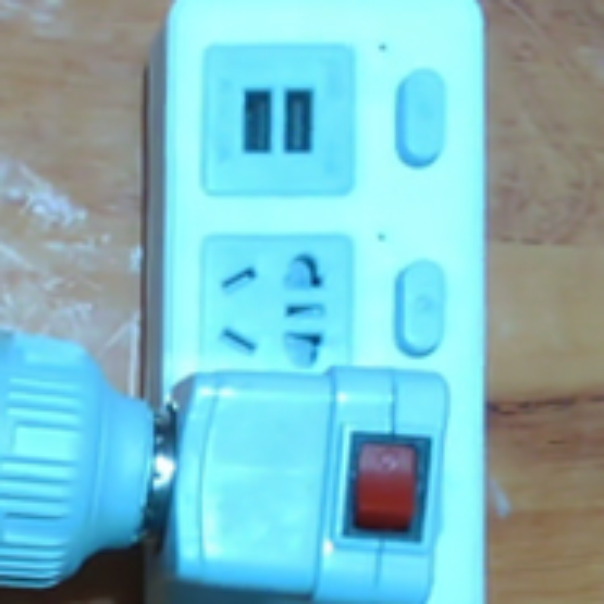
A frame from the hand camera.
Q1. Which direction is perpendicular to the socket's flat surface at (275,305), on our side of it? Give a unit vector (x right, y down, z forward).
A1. (0.21, -0.20, -0.96)

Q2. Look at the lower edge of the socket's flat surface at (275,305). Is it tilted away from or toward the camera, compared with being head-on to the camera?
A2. Toward the camera

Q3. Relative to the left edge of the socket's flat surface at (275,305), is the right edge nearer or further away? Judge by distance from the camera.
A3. Further away

